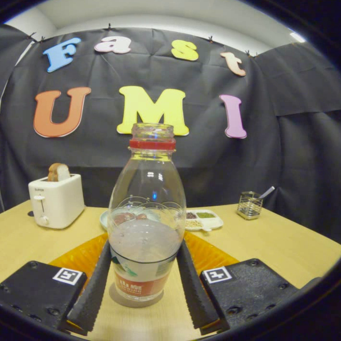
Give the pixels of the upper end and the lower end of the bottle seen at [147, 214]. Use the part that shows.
[156, 123] and [135, 301]

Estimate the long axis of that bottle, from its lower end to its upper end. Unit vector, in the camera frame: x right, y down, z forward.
x=0.08, y=-1.00, z=0.04

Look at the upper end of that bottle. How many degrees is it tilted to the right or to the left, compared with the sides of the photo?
7° to the right

